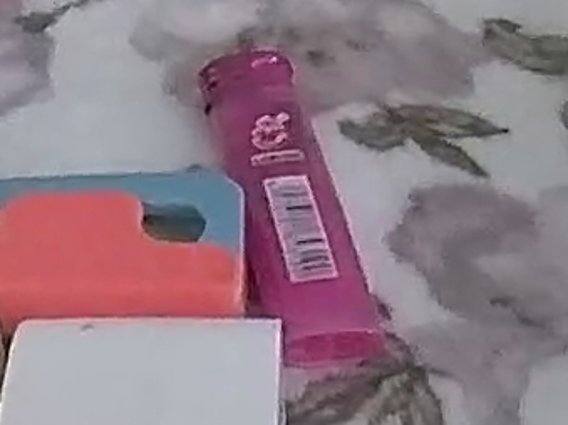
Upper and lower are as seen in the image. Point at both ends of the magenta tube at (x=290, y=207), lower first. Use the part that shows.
(x=334, y=365) and (x=240, y=51)
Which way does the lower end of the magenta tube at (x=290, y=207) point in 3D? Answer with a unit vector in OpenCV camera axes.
(0.18, 0.72, -0.68)
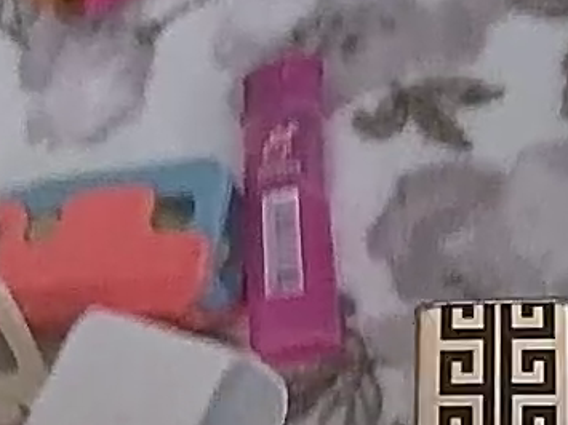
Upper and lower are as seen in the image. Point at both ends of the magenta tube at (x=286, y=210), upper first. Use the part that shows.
(x=279, y=52) and (x=296, y=367)
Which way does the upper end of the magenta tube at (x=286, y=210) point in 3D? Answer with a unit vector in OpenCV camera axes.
(-0.05, -0.82, 0.57)
